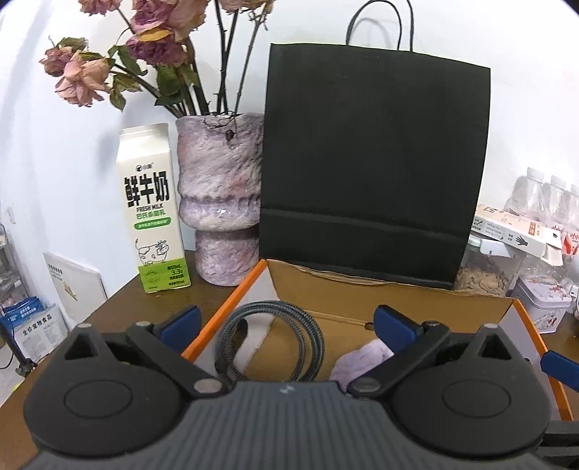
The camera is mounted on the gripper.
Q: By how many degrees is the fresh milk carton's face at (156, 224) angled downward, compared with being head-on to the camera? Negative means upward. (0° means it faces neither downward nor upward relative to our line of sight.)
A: 19
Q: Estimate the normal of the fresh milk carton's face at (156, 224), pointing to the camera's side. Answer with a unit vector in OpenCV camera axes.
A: [0.40, 0.37, -0.84]
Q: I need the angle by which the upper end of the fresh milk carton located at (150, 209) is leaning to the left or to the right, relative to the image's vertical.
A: left by 10°
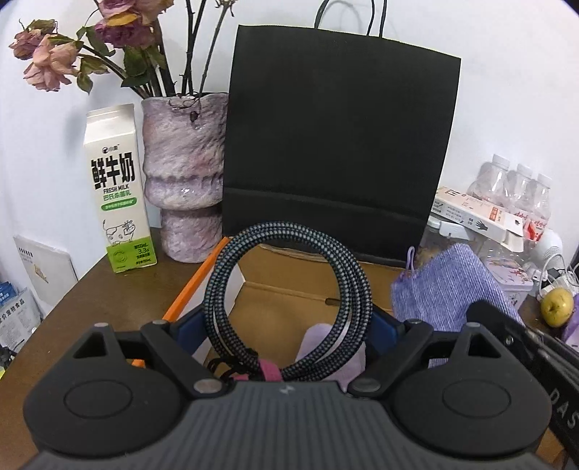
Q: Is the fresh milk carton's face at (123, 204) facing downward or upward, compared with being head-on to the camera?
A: down
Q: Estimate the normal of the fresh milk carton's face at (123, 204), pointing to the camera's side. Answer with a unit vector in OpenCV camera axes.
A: [0.50, 0.45, -0.74]
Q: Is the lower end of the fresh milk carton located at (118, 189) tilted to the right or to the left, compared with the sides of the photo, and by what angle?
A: right by 10°
